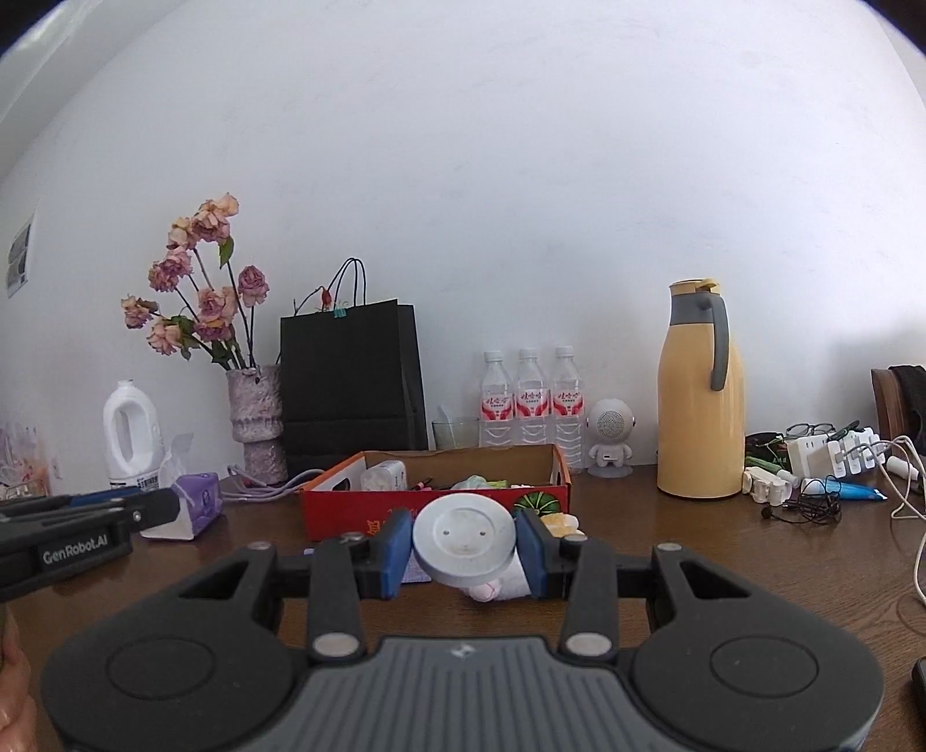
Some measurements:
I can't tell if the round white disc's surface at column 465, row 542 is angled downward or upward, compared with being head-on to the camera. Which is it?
Up
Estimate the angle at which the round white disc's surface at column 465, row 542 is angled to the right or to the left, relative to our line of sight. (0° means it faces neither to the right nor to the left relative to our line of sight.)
5 degrees left
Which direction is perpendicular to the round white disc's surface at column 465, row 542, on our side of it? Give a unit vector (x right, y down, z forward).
x=-0.08, y=-0.72, z=-0.69
